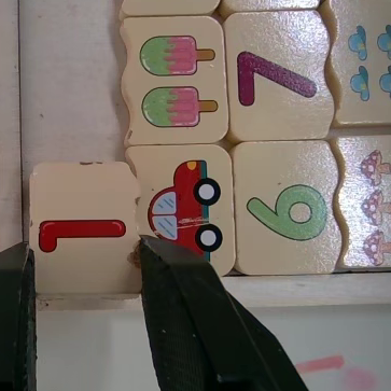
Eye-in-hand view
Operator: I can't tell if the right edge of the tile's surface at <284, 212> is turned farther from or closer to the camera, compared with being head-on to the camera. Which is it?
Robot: farther from the camera
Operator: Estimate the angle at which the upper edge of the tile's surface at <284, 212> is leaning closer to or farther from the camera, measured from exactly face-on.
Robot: farther from the camera by 3°
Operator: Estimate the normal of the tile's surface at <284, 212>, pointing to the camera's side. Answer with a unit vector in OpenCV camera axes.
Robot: (0.32, -0.08, -0.94)
